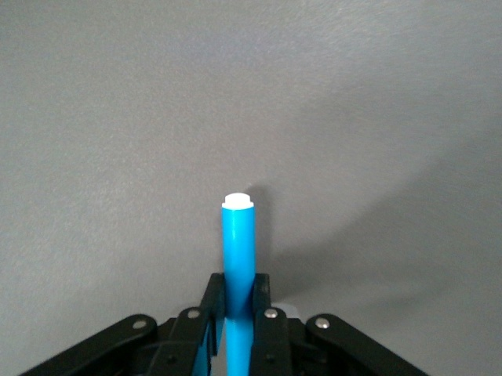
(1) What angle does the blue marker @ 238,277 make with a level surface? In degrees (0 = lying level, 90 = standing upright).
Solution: 3 degrees
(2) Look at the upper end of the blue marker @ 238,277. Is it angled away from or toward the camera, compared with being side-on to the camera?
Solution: toward
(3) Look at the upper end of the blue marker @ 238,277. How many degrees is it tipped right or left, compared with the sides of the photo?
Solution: 1 degree left
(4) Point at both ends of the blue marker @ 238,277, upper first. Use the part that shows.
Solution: 237,193 and 239,375
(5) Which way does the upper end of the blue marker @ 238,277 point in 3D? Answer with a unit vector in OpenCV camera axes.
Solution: [0.00, -0.99, -0.15]
